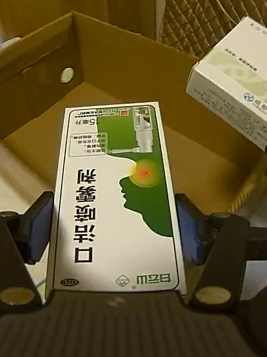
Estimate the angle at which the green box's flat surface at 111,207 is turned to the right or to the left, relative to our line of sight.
5 degrees left
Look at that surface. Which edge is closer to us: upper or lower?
lower
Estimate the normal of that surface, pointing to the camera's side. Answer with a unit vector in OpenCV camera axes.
(-0.03, -0.56, -0.83)
